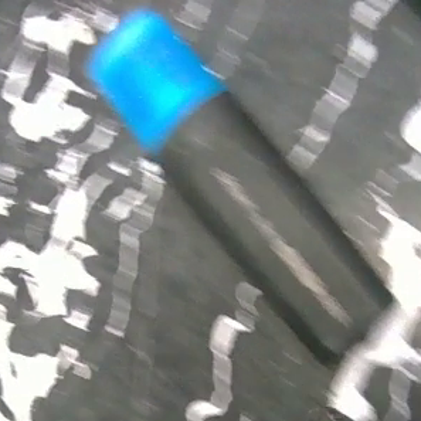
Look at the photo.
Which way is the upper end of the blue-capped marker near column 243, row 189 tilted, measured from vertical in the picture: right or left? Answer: Left.
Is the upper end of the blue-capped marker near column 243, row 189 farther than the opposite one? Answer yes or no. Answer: Yes.
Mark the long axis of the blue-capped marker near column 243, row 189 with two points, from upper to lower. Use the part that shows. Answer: column 111, row 28 and column 365, row 340
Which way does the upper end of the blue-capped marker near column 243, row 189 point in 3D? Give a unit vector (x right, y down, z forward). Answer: x=-0.59, y=-0.73, z=0.33
